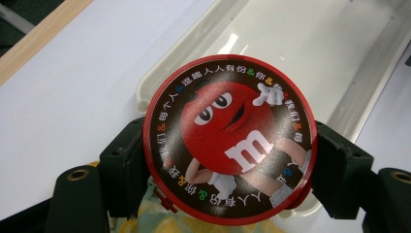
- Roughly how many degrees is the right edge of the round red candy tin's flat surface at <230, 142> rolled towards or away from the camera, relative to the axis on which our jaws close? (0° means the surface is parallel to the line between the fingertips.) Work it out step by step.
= Normal (right, down, forward): [0.00, -0.21, -0.98]
Line between the fingertips: [1.00, 0.00, 0.00]
Result: 0 deg
